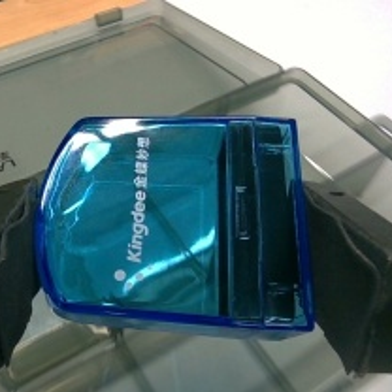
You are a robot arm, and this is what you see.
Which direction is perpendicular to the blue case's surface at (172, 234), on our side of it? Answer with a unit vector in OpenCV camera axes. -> [0.05, -0.41, -0.91]
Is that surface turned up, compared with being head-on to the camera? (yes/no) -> Yes.
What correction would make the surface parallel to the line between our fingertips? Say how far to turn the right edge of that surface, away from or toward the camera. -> Turn it away from the camera by 5°.
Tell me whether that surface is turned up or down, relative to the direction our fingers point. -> Up.
